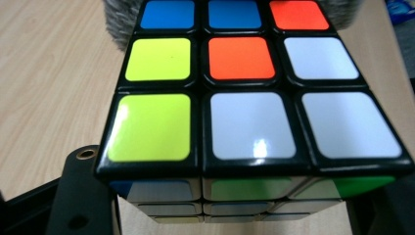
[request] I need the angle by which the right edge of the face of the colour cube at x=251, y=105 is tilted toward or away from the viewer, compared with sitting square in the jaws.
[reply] Toward by 1 deg.
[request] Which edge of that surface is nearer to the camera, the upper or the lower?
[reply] Lower.
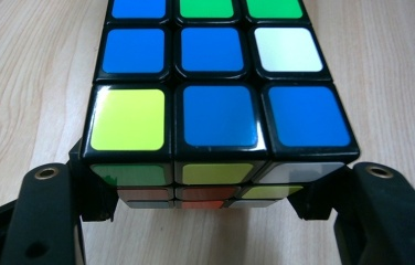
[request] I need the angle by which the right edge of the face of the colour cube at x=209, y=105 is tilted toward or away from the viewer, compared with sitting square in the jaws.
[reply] 0 deg.
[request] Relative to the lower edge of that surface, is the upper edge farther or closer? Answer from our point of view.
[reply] Farther.
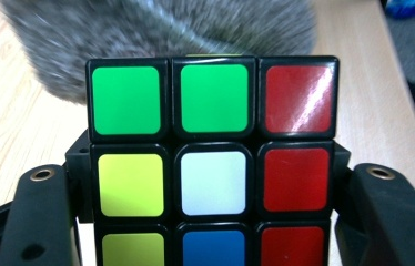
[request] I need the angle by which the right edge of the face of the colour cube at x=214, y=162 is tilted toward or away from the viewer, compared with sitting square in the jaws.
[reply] Toward by 2 deg.
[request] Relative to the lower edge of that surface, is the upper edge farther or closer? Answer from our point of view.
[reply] Closer.
